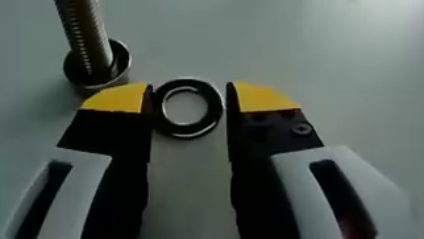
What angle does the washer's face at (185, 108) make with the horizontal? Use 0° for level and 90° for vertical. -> 1°.
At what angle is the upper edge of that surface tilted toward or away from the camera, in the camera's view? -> 33° away from the camera.
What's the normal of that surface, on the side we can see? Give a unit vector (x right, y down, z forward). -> [0.02, -0.51, -0.86]
